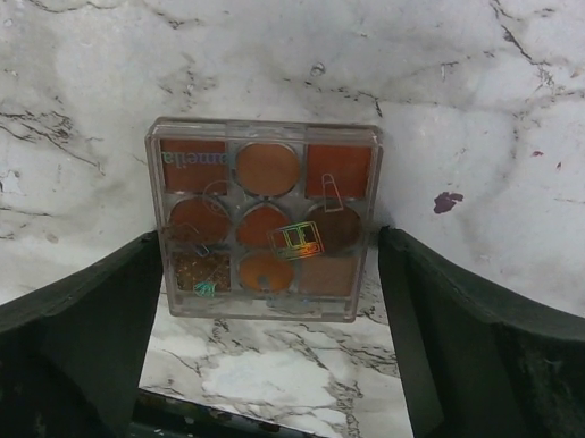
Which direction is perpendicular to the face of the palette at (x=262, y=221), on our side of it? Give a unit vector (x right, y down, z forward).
[0.02, 0.55, -0.83]
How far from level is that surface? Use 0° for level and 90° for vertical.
3 degrees.
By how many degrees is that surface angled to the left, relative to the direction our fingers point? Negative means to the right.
-1
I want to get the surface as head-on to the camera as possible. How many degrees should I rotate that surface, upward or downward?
Turn it upward by 34 degrees.
